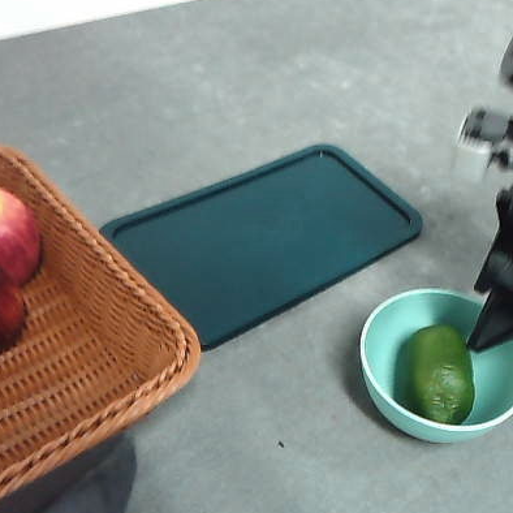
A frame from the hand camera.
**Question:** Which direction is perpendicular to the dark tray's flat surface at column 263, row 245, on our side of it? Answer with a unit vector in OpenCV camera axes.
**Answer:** (0.00, -0.71, -0.70)

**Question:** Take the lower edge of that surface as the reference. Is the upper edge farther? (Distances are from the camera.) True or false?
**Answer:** True

